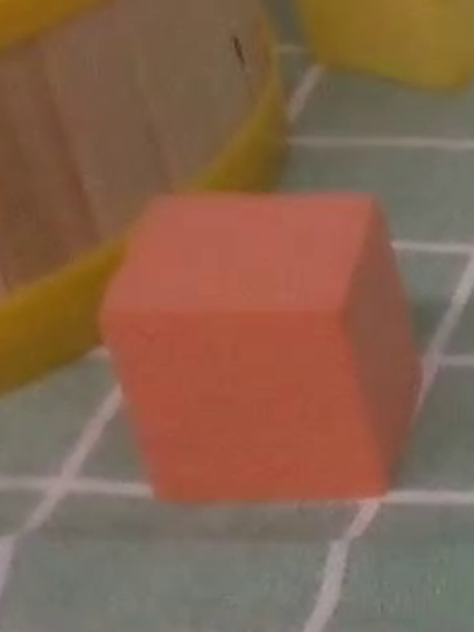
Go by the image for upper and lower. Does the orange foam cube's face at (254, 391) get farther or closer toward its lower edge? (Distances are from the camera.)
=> farther
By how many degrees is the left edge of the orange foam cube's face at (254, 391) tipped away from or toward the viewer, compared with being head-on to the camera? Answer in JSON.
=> {"direction": "away", "degrees": 13}
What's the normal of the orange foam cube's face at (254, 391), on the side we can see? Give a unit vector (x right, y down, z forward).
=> [-0.19, 0.54, -0.82]
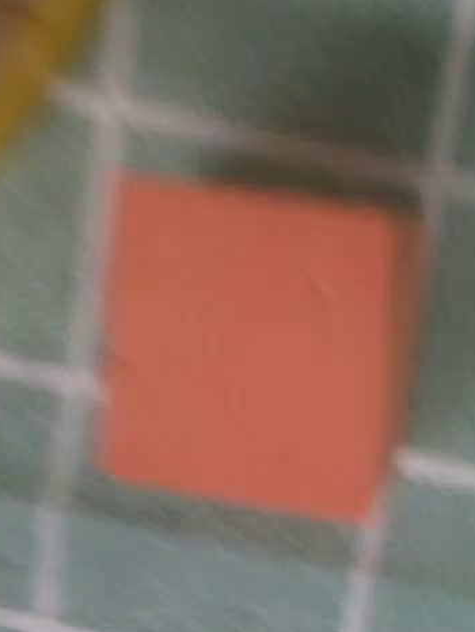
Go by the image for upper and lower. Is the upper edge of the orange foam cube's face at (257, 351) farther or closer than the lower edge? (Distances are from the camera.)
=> closer
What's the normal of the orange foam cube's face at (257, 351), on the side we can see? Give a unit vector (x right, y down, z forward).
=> [-0.23, 0.13, -0.96]
